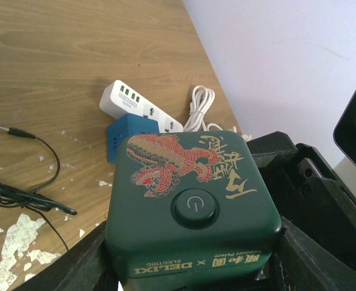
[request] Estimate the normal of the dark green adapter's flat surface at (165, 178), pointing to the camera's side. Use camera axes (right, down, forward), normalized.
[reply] (-0.01, -0.74, -0.67)
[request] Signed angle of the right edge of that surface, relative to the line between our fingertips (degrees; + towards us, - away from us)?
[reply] -3
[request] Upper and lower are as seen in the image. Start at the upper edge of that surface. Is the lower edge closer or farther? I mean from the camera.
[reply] closer
